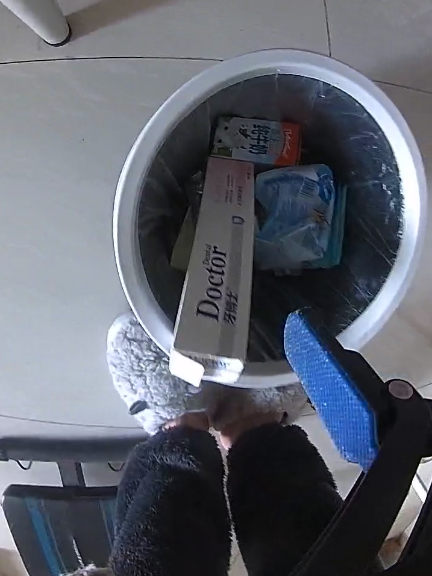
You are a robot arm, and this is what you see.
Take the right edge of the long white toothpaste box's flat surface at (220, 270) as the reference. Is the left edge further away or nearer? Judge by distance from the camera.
nearer

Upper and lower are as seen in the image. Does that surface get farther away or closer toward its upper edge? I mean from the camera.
farther away

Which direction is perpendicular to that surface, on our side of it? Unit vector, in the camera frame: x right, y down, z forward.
(0.17, -0.57, -0.81)

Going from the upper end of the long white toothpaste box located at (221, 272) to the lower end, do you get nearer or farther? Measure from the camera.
nearer

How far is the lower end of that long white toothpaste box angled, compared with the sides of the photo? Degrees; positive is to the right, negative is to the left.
-7

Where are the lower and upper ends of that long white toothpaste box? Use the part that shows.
(204, 386) and (231, 157)

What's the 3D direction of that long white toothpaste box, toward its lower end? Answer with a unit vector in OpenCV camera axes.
(-0.10, 0.80, -0.59)

